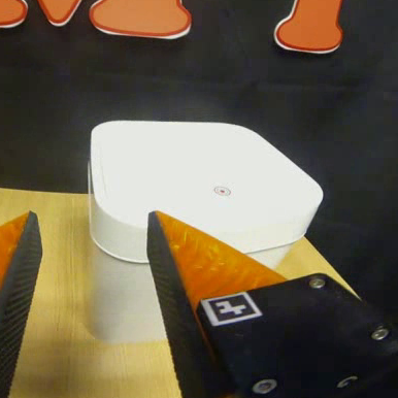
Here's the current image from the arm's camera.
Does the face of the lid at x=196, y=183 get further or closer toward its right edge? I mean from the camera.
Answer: further
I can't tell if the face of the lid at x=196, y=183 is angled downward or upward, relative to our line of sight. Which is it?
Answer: up
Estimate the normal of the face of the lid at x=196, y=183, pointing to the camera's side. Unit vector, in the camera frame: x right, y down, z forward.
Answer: (0.21, -0.78, -0.59)
